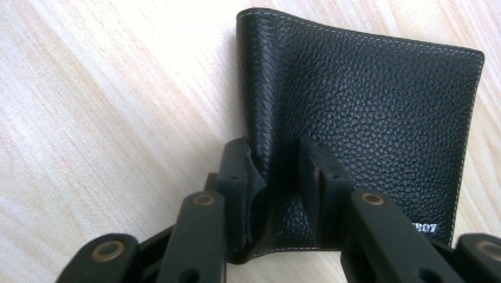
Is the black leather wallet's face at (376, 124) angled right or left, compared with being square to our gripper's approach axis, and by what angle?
right by 8°

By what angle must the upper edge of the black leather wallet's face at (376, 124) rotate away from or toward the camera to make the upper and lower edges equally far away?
turn it away from the camera by 2°

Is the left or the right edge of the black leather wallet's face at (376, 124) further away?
right

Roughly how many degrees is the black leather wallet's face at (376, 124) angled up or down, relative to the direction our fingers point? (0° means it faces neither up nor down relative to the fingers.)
up by 13°

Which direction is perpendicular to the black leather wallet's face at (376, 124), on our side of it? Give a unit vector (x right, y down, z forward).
(0.14, 0.08, -0.99)

